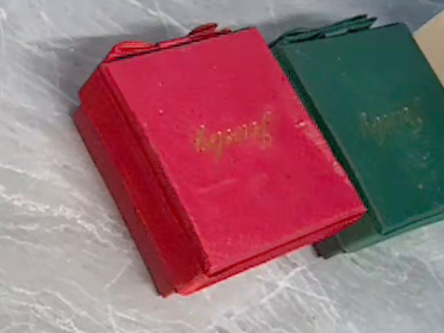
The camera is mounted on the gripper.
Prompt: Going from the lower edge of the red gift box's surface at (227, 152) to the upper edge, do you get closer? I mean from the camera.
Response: No

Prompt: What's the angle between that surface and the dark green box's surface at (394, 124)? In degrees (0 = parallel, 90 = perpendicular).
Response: 0 degrees

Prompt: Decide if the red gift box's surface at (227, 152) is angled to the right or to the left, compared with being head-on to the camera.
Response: Right

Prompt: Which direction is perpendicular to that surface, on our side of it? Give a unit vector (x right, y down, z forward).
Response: [0.57, -0.45, -0.69]

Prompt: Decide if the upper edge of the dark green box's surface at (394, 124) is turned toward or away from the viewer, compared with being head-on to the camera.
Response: Away

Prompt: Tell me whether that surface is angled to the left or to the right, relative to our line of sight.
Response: Right

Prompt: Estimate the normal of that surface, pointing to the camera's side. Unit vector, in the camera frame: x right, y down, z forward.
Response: [0.57, -0.46, -0.69]

